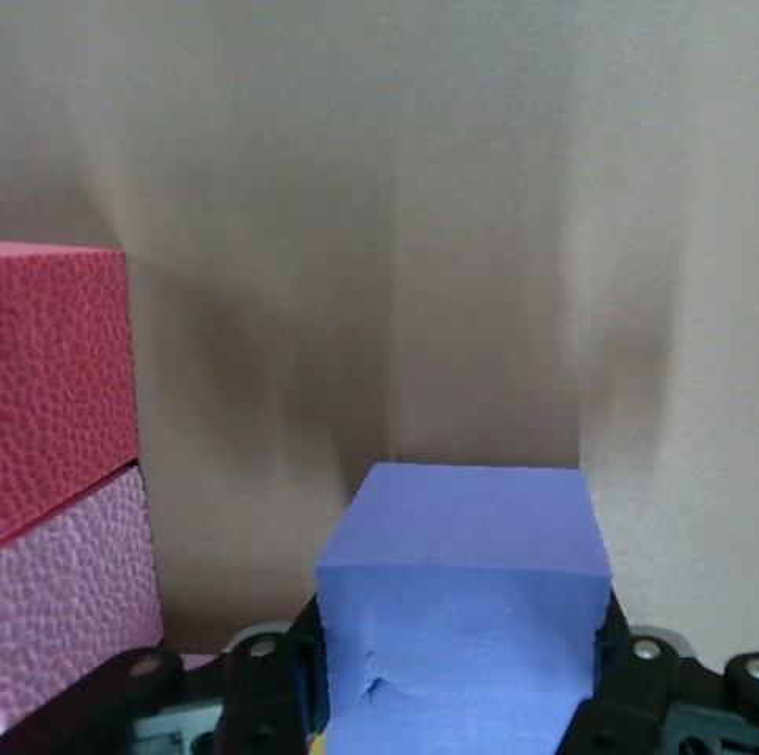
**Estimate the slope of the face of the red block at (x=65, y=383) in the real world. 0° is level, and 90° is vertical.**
90 degrees

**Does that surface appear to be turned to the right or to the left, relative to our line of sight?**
to the right

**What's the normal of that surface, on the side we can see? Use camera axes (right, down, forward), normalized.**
x=0.98, y=0.07, z=-0.20

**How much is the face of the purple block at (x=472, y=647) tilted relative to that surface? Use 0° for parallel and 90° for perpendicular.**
88 degrees

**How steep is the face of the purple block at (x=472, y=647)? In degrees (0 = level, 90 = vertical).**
2 degrees

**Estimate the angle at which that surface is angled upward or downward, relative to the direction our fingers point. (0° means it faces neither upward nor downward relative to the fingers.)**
7 degrees downward

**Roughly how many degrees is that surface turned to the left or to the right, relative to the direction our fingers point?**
1 degree to the right

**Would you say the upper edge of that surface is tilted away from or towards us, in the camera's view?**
towards us

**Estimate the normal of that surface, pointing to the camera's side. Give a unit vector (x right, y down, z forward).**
x=-0.19, y=0.20, z=-0.96

